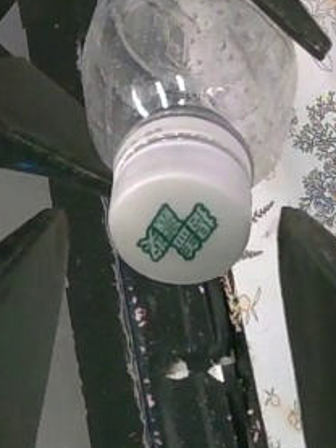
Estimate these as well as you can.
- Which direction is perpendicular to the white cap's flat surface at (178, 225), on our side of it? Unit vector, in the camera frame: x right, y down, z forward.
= x=-0.08, y=0.59, z=-0.80
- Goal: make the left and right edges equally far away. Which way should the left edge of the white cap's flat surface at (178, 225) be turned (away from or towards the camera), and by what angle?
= turn it 5 degrees towards the camera
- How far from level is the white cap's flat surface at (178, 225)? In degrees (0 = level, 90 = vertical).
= 48 degrees
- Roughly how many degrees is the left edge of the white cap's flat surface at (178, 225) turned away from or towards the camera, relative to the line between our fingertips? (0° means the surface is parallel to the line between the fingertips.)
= 4 degrees away from the camera
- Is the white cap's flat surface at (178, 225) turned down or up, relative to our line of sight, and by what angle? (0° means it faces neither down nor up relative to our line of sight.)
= 37 degrees down
